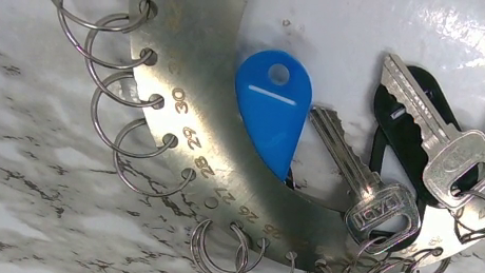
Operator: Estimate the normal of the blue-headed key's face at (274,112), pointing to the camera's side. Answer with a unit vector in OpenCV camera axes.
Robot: (-0.11, 0.28, -0.95)
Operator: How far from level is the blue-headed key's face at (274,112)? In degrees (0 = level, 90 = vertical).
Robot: 3 degrees
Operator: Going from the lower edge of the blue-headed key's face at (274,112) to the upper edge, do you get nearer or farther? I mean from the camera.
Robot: nearer
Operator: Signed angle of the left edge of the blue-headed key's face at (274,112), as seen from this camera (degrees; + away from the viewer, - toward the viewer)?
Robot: 3
